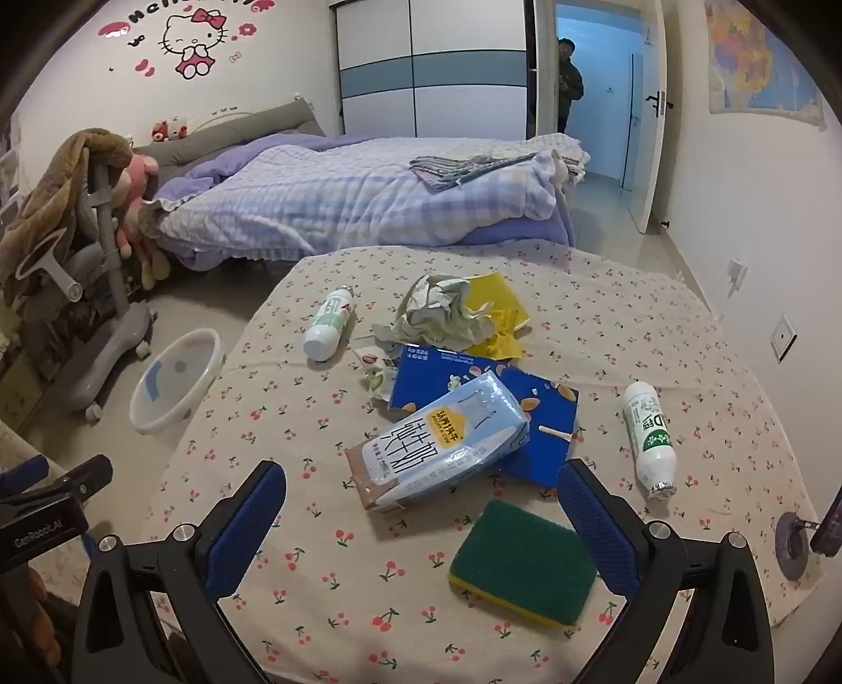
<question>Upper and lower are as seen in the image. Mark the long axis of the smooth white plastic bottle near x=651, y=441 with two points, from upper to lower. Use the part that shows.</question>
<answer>x=635, y=382 and x=661, y=500</answer>
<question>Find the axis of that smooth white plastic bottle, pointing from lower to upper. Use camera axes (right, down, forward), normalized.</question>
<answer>x=0.21, y=-0.64, z=0.74</answer>
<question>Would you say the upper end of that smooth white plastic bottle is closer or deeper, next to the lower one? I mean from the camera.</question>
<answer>Deeper.</answer>
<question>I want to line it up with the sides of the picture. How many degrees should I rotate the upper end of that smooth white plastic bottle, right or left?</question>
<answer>Turn it 12 degrees right.</answer>
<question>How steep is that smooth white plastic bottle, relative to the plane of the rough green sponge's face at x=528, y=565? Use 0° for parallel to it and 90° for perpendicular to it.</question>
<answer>1 degree.</answer>
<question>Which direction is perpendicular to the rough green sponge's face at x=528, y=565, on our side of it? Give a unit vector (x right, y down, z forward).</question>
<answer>x=-0.07, y=-0.77, z=-0.63</answer>
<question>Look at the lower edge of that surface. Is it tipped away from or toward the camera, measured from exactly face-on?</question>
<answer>Toward.</answer>
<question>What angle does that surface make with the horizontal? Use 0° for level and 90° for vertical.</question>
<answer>2 degrees.</answer>
